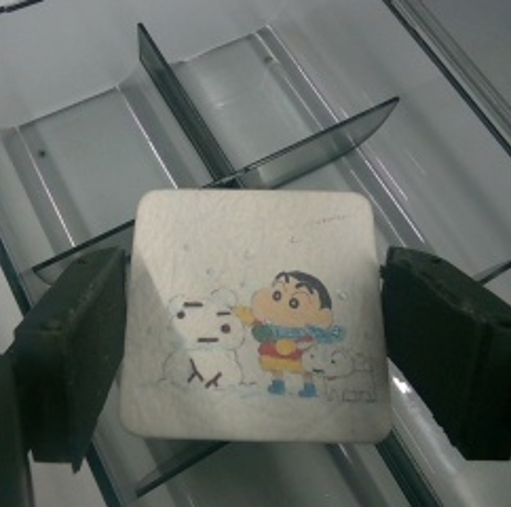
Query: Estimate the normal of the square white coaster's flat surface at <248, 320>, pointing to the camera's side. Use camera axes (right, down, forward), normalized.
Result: (0.02, -0.26, -0.97)
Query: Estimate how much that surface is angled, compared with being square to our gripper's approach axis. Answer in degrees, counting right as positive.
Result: -5
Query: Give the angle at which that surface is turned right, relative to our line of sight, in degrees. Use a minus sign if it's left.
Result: 0
